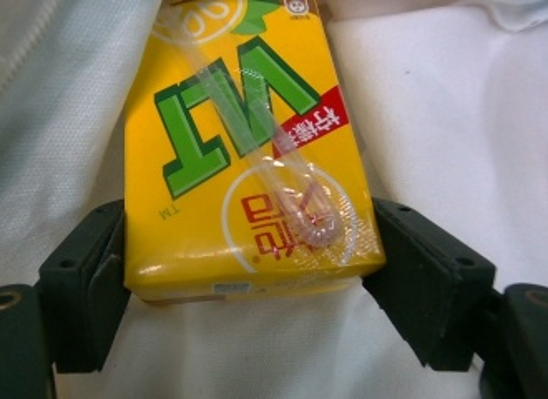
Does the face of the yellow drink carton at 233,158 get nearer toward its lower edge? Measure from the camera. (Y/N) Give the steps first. Normal (right, down, forward): (0.16, -0.34, -0.93)
Result: Y
